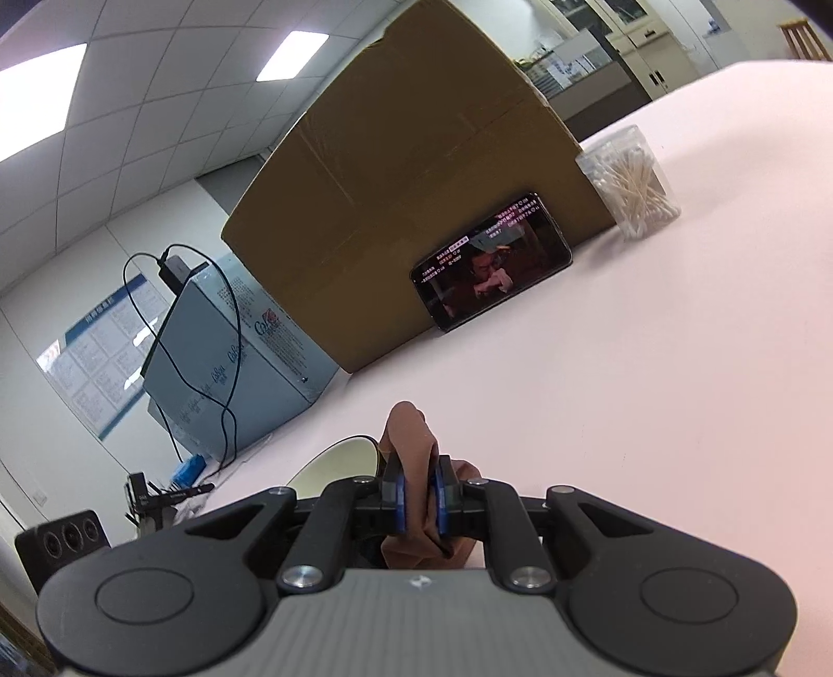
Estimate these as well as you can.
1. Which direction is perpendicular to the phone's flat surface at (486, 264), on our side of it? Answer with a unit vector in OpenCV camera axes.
x=-0.54, y=0.23, z=-0.81
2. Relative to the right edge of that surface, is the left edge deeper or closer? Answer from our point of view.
Deeper.
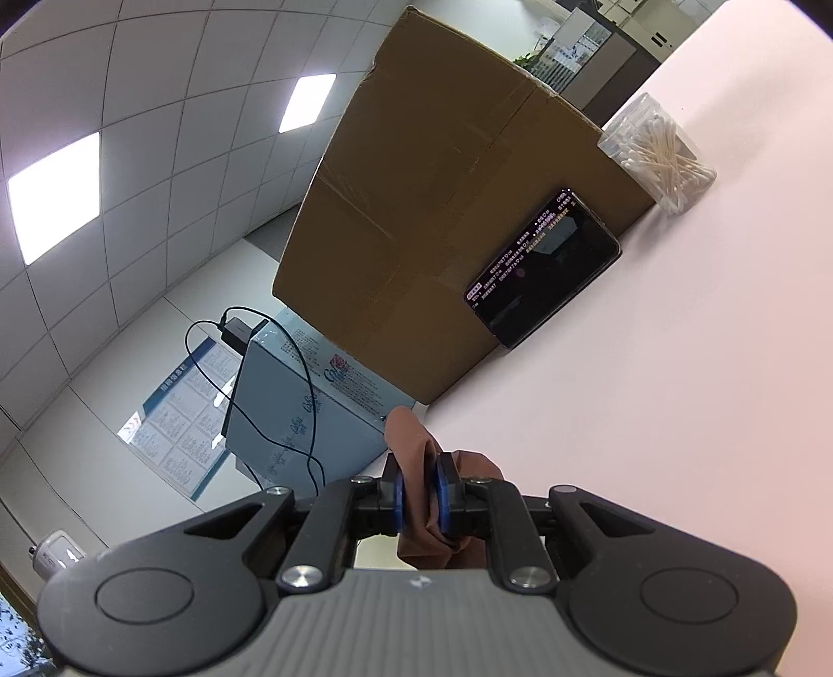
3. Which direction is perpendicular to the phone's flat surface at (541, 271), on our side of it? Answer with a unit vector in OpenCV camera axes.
x=-0.64, y=0.31, z=-0.71
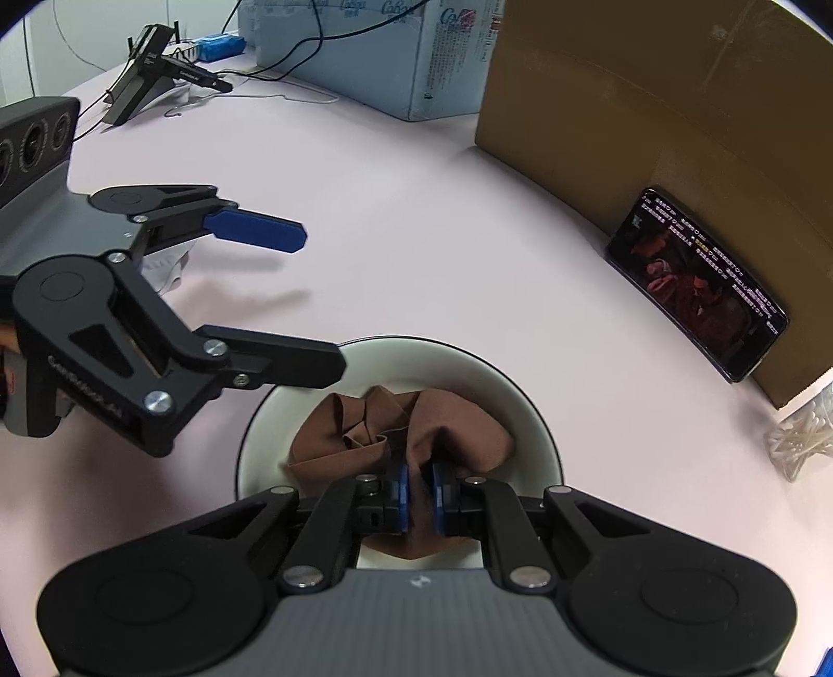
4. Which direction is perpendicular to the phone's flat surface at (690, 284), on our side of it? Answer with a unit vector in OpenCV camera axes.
x=-0.65, y=0.20, z=-0.74
